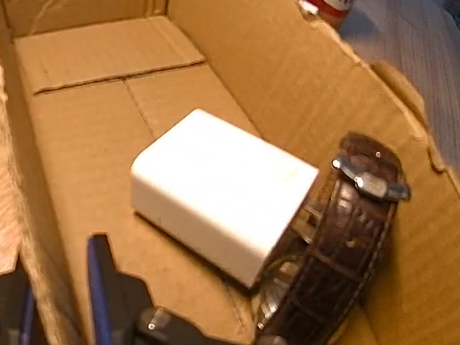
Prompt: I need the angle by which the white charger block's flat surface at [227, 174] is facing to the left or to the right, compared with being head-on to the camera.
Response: to the right by 13°

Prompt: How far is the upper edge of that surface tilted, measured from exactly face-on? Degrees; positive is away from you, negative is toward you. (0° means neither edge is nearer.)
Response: 40

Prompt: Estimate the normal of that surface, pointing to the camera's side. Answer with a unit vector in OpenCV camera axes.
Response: (0.17, -0.64, -0.75)

